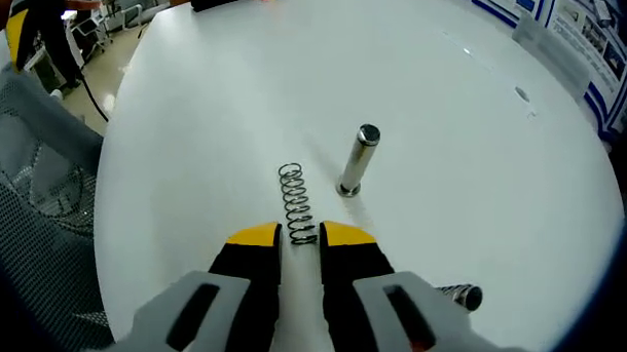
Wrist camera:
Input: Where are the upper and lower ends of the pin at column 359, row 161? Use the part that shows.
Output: column 372, row 124 and column 344, row 196
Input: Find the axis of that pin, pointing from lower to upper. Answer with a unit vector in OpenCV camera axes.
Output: (0.05, -0.48, -0.87)
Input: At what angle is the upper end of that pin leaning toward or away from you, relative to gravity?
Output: 0°
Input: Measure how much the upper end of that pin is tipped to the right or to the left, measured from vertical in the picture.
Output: 21° right
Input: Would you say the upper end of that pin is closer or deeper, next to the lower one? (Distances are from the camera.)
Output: closer
